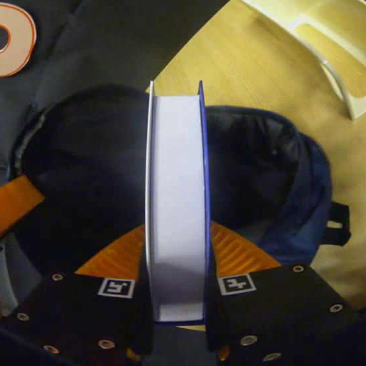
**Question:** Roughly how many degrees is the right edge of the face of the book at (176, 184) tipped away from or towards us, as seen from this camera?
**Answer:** 1 deg away from us

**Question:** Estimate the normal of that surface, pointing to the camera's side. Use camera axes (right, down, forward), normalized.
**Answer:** (0.05, -0.12, -0.99)

